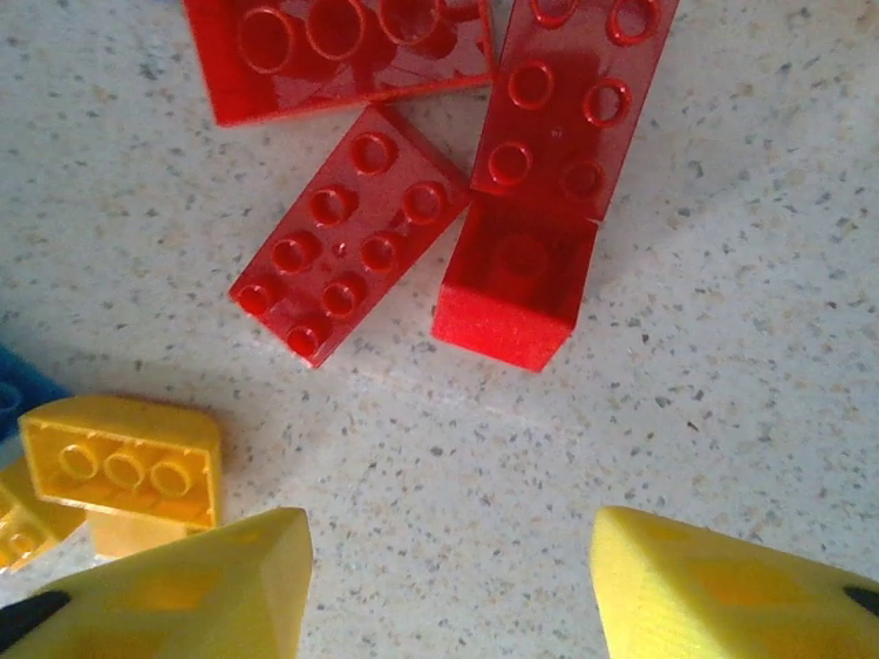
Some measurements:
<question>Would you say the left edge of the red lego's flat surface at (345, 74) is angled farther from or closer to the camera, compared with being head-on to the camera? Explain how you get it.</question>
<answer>Normal (right, down, forward): (-0.14, 0.37, -0.92)
Result: Farther from the camera.</answer>
